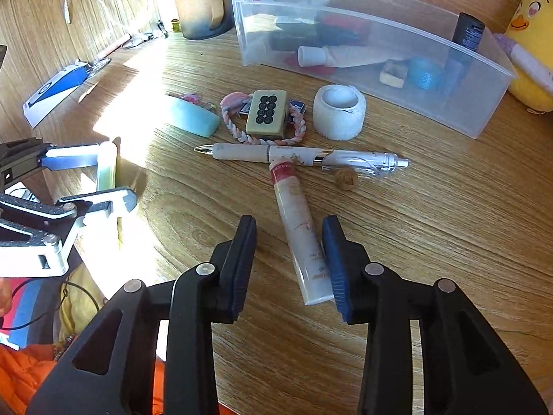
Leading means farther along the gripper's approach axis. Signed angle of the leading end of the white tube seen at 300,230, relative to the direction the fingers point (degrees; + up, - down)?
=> 35
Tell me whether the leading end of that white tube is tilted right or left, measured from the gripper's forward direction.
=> Left.
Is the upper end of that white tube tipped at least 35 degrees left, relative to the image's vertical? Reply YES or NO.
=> NO
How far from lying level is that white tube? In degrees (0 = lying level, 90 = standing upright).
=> 0 degrees.
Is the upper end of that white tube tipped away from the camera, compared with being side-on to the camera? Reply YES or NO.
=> YES
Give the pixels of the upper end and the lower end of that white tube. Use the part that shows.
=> 280,157 and 320,303
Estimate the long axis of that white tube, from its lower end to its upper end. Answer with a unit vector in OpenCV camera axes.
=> (-0.19, -0.85, 0.49)
